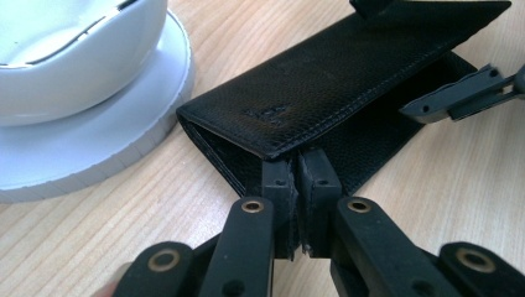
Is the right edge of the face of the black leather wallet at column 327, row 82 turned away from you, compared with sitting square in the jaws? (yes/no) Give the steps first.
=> Normal (right, down, forward): [-0.21, -0.71, -0.67]
Line between the fingertips: [1.00, 0.00, 0.00]
Result: no
